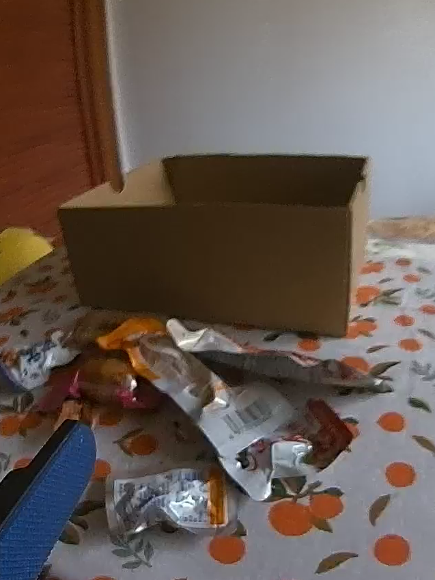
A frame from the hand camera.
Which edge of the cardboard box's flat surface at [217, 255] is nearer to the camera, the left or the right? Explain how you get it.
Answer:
Normal (right, down, forward): [-0.37, 0.50, -0.79]
Result: the right edge
